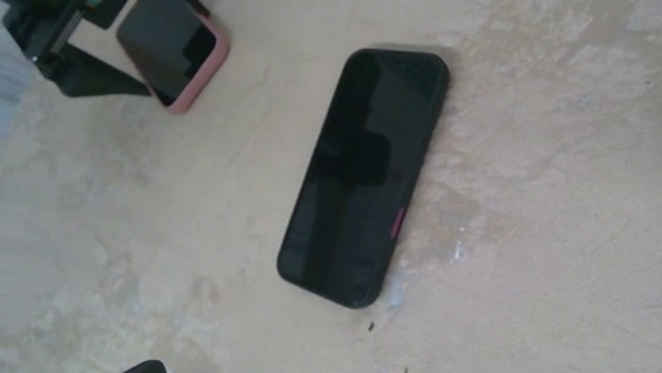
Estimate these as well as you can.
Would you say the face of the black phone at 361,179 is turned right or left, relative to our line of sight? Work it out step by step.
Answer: Normal (right, down, forward): (-0.58, -0.26, -0.77)
Result: Left.
